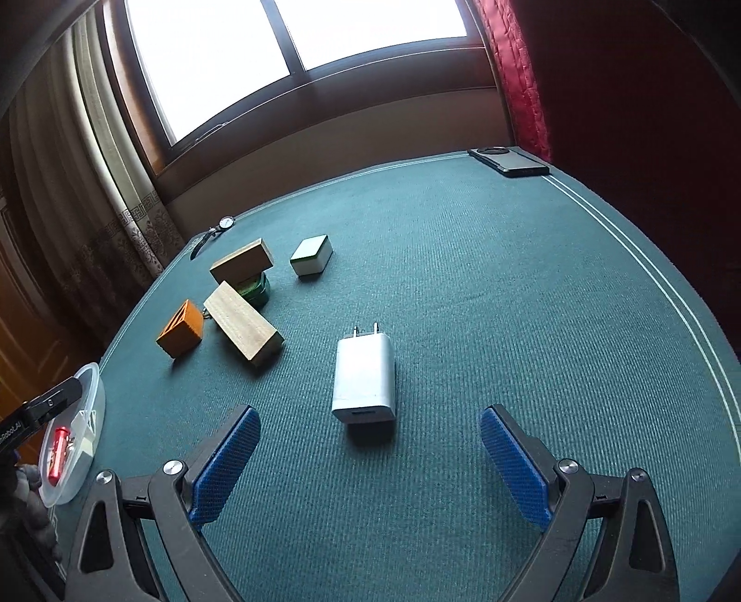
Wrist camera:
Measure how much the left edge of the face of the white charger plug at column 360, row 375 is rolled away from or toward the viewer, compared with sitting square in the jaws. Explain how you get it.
Normal (right, down, forward): (-0.24, -0.70, -0.67)
Line between the fingertips: (1.00, 0.00, 0.00)
Result: Away by 14 deg
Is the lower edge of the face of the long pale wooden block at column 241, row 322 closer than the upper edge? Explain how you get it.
Normal (right, down, forward): (-0.19, -0.54, -0.82)
Result: Yes
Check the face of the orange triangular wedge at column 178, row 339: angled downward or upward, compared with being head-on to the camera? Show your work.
Normal (right, down, forward): (0.44, 0.46, -0.77)
Result: Down
